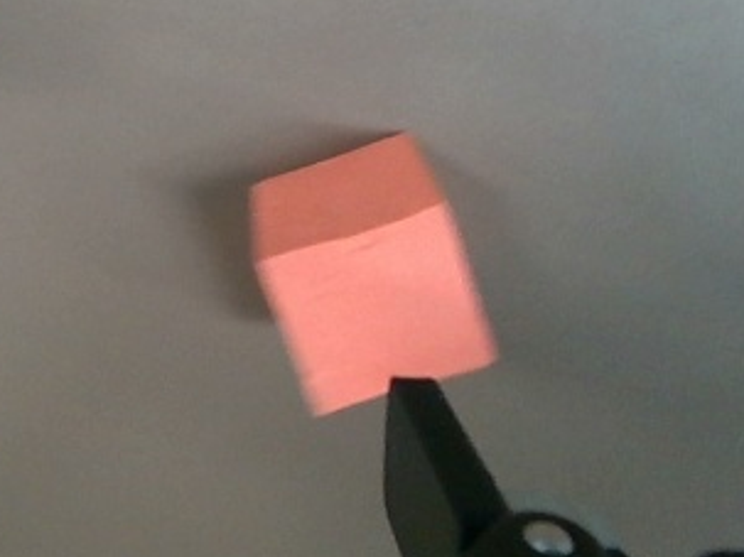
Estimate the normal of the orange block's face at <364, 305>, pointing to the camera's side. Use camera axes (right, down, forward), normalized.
[0.09, 0.57, -0.82]
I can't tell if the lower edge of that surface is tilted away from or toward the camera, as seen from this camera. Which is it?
away
